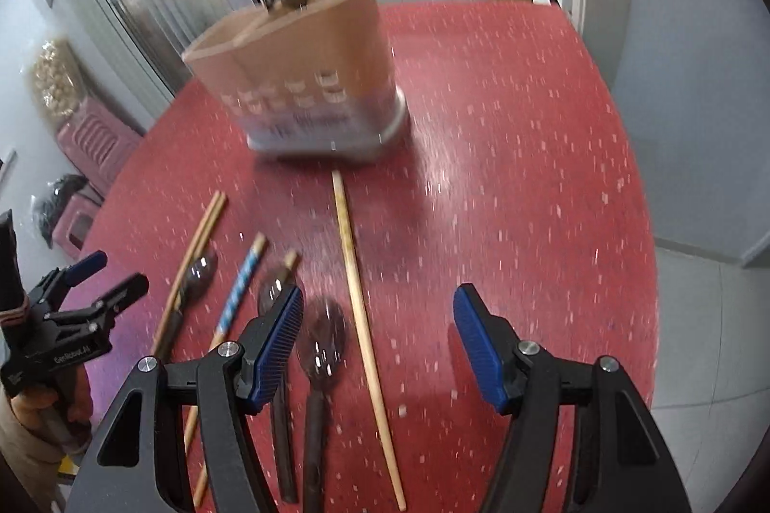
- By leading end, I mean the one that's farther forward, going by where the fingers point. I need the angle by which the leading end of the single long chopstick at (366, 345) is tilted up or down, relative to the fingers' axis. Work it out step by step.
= Ends: upper (336, 171); lower (403, 511)
Axis, lower to upper (right, down, forward): x=-0.20, y=-0.89, z=0.41
Fingers: x=-0.03, y=-0.38, z=0.92
Result: Up by 42°.
